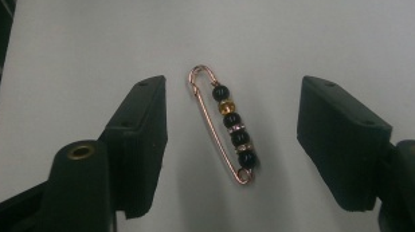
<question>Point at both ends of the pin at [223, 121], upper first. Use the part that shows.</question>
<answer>[197, 65] and [251, 181]</answer>
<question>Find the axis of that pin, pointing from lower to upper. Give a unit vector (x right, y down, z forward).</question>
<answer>x=-0.37, y=-0.85, z=0.36</answer>
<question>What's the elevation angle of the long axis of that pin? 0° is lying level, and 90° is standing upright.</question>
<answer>3°</answer>
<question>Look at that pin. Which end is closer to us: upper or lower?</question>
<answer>lower</answer>
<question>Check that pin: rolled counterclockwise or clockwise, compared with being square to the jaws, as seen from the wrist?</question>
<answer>counterclockwise</answer>
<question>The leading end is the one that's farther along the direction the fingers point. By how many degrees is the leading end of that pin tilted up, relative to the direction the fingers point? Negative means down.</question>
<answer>41</answer>
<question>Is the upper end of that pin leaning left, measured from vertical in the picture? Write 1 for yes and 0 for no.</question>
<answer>1</answer>
